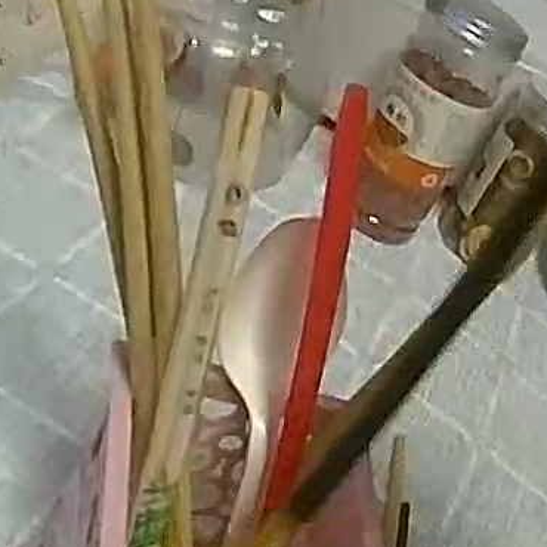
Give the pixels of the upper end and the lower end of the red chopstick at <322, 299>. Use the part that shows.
<357, 85> and <274, 512>
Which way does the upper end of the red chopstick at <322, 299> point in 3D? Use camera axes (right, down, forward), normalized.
x=0.18, y=-0.96, z=-0.21
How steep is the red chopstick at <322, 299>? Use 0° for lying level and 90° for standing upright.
61 degrees.
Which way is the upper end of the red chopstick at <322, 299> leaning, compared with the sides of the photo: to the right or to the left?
Right.
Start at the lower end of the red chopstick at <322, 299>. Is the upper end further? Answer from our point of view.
Nope.
